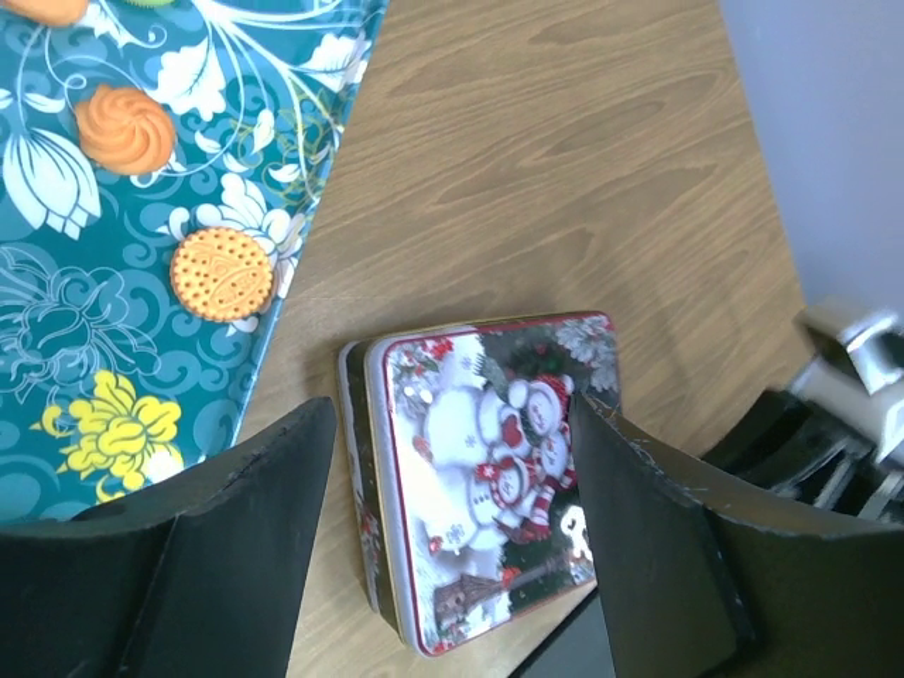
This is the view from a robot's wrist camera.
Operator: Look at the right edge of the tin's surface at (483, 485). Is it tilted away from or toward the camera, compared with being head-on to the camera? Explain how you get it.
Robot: Normal (right, down, forward): [0.50, -0.04, -0.86]
Result: away
